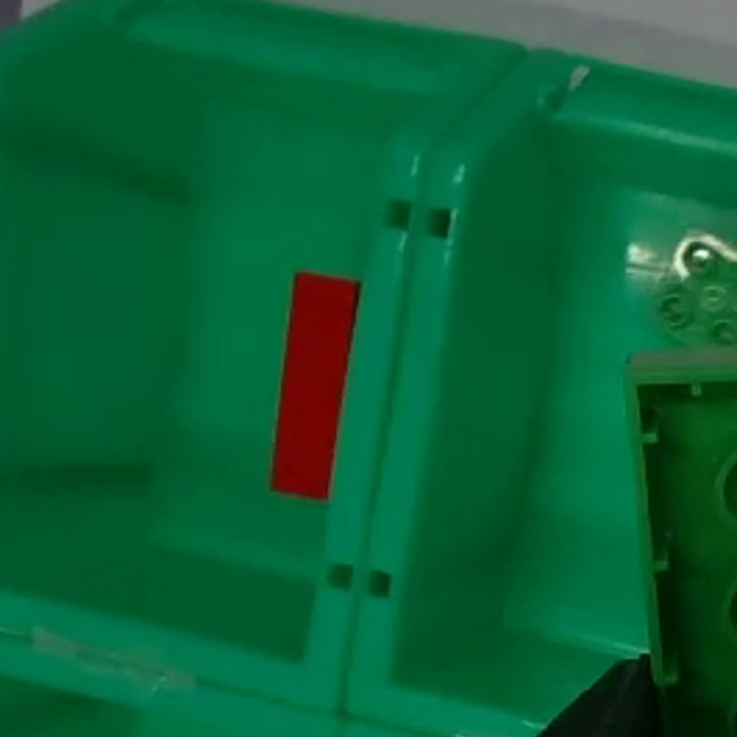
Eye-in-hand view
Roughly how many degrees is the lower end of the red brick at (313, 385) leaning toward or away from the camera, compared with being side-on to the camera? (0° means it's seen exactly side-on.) Away from the camera by 1°.
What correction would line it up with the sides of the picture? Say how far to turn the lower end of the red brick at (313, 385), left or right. Turn it right by 7°.
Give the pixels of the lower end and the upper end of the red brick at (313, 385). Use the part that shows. (299, 495) and (328, 273)
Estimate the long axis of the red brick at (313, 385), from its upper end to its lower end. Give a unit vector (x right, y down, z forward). [-0.16, 0.99, 0.00]
